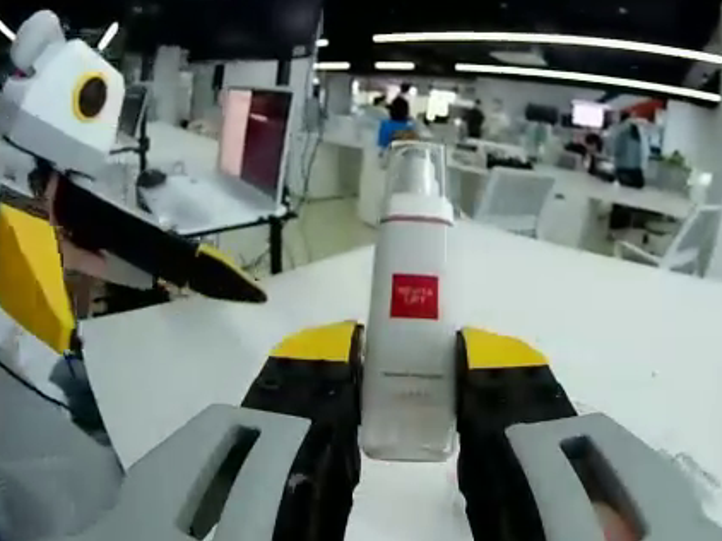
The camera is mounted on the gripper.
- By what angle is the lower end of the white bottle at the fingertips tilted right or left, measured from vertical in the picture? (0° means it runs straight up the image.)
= 1° left
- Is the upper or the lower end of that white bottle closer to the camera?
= lower
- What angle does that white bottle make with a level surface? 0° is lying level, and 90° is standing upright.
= 42°
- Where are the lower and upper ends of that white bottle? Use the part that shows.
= (409, 461) and (415, 143)
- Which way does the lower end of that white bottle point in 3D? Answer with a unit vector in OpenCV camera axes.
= x=-0.09, y=0.92, z=-0.39
